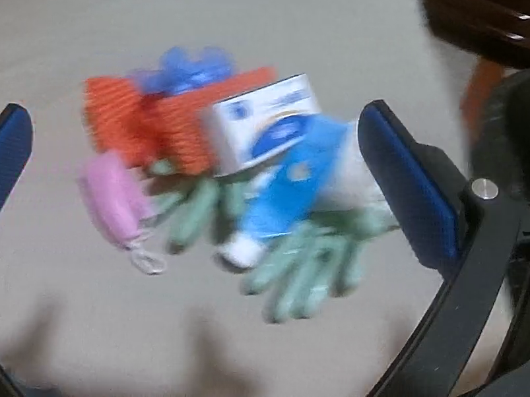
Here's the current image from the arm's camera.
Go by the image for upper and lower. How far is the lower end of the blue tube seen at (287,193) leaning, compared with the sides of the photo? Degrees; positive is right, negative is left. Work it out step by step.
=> Ends: lower (232,264); upper (336,118)
Result: -35
